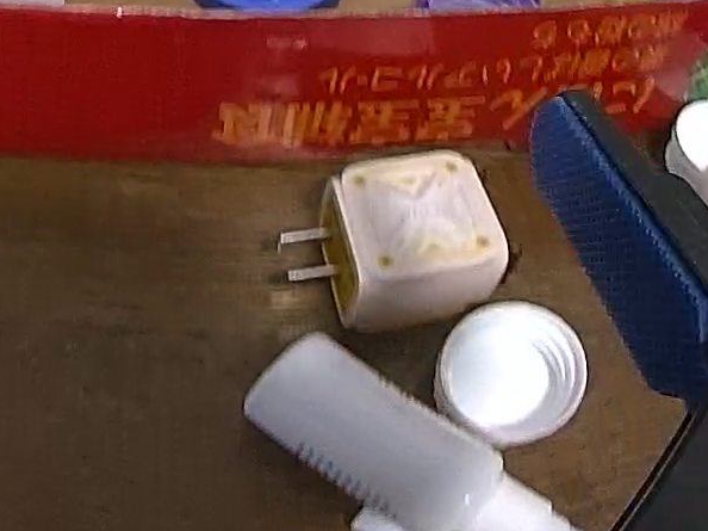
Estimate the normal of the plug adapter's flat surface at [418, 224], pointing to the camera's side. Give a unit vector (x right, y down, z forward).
x=0.16, y=-0.50, z=-0.85
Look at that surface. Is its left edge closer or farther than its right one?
Closer.
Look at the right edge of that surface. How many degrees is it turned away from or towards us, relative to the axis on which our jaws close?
1 deg away.
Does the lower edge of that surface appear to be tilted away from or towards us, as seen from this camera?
Towards.
